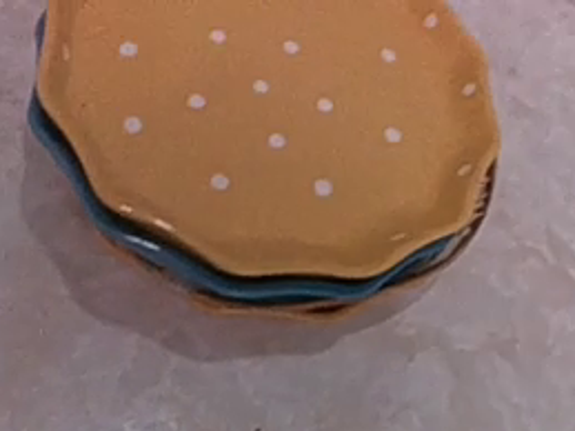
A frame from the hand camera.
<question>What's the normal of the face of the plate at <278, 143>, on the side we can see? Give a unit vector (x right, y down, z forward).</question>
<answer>[0.32, -0.47, -0.82]</answer>
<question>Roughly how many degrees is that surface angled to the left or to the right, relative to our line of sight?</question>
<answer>Right by 22 degrees</answer>
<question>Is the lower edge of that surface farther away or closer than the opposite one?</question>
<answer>Closer</answer>
